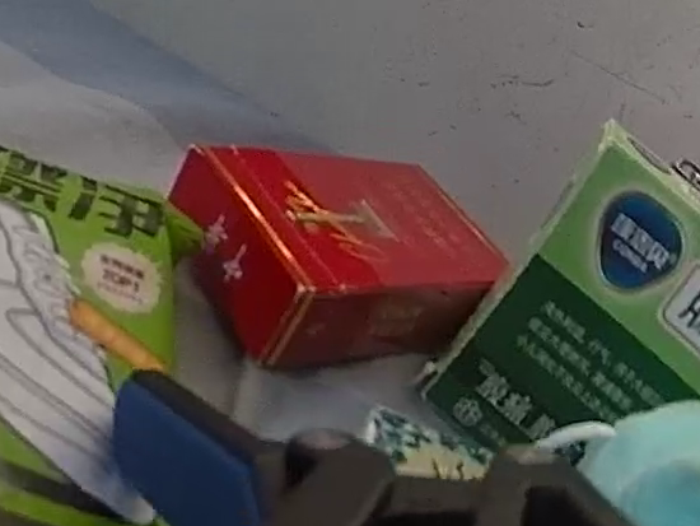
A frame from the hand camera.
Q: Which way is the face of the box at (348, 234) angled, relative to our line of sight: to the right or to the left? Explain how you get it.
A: Normal (right, down, forward): [0.46, -0.76, -0.46]
Result: to the right
